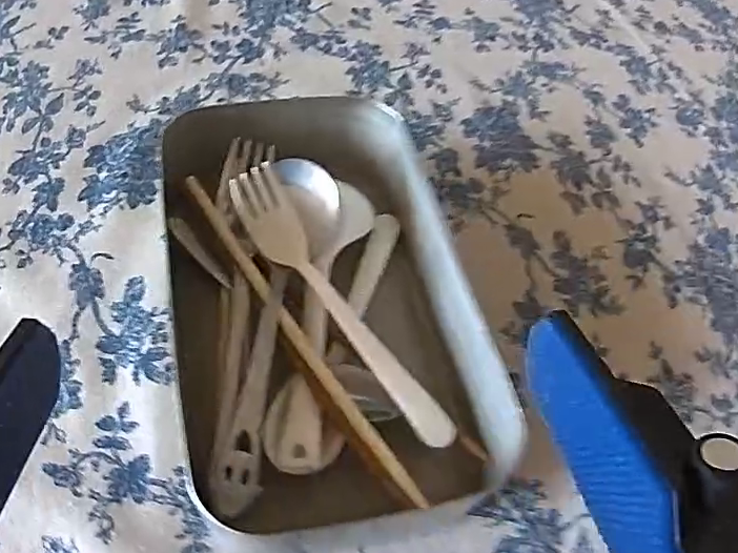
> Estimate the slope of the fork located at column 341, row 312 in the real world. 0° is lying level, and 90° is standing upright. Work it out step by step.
Ends: lower column 448, row 445; upper column 235, row 176
Axis, upper to lower (right, down, forward): (0.61, 0.74, -0.29)
Up: (0.15, -0.56, -0.82)
Result: 5°
